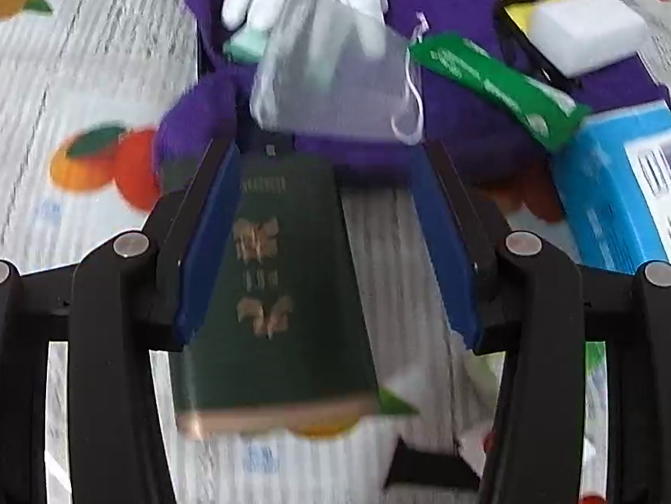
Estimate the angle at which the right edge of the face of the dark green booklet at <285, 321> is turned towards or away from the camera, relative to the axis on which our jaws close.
away by 8 degrees
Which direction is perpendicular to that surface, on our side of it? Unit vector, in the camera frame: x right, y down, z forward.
[0.17, -0.25, -0.95]
